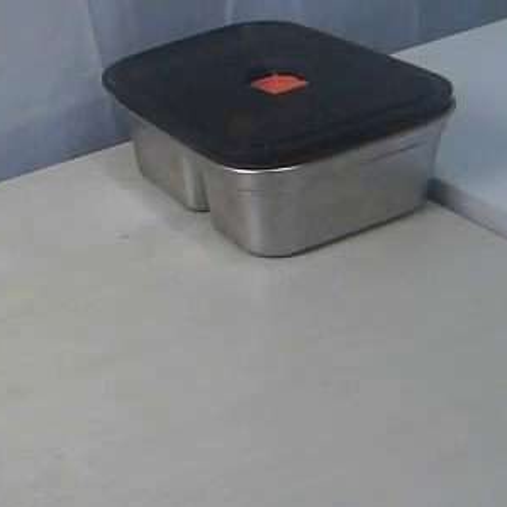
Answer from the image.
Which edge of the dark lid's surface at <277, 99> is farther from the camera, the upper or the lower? The upper edge.
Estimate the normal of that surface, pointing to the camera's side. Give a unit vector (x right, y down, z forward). [-0.06, -0.86, -0.50]
